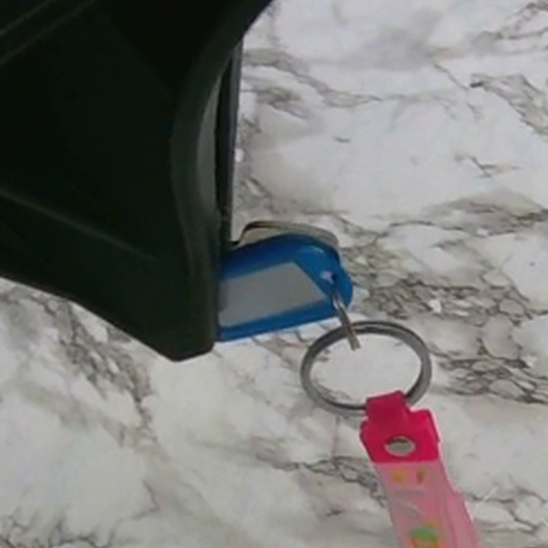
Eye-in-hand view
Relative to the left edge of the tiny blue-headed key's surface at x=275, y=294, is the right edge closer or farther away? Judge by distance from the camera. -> Closer
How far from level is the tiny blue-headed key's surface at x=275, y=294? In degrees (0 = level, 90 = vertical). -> 90°
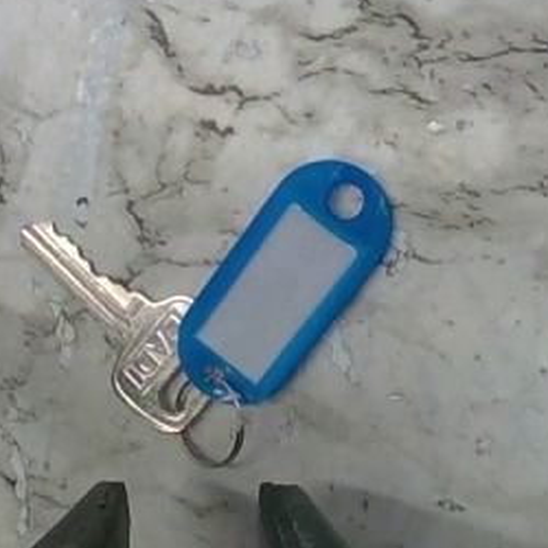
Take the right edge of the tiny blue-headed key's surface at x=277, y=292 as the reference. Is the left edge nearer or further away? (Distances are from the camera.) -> Further away
